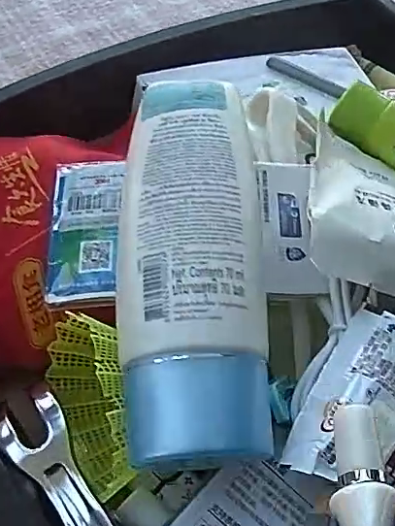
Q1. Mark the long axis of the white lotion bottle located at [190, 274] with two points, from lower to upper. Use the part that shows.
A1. [200, 467] and [192, 81]

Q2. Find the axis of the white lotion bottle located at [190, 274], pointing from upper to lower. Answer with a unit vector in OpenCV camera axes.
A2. [0.03, 0.89, -0.46]

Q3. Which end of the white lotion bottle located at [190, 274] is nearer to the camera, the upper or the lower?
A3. Lower.

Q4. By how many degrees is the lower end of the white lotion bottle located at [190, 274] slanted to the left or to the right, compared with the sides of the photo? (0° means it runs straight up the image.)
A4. Right by 1 deg.

